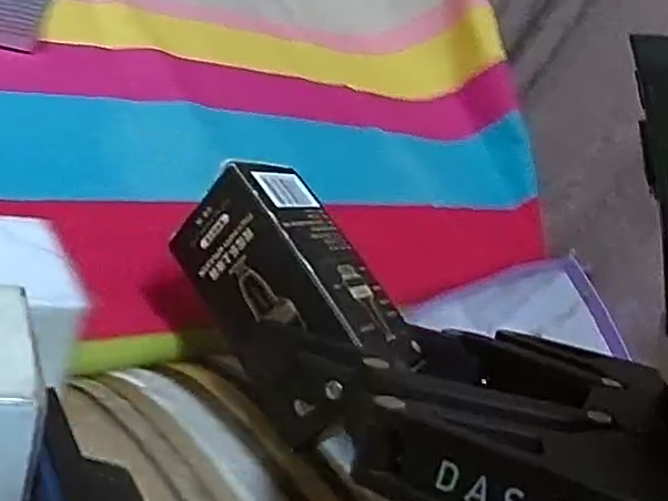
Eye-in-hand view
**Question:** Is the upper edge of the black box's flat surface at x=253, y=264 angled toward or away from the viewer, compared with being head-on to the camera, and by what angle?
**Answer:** 2° away.

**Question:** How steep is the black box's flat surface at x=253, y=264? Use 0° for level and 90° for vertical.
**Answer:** 74°.

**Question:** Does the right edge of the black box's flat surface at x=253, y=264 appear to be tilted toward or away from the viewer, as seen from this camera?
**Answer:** Toward.

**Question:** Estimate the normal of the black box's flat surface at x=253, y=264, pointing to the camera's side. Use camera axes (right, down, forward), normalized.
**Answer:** (-0.39, -0.05, -0.92)

